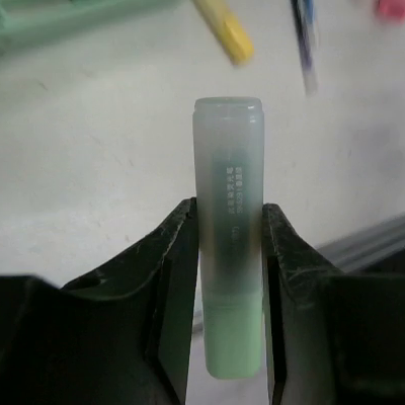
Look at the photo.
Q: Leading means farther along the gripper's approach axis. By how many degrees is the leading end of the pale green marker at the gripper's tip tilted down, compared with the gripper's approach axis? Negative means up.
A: -56
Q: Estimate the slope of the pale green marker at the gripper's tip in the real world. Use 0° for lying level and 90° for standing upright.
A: 10°
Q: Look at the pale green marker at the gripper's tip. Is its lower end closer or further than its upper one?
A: further
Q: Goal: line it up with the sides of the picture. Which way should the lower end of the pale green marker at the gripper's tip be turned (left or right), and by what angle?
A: 0°
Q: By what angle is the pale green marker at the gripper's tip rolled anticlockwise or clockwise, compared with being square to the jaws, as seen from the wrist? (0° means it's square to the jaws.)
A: 1° clockwise
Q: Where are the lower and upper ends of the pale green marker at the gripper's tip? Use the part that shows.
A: (232, 377) and (231, 98)
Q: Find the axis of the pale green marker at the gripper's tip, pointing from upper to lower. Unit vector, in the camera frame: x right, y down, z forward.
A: x=0.03, y=0.93, z=0.37
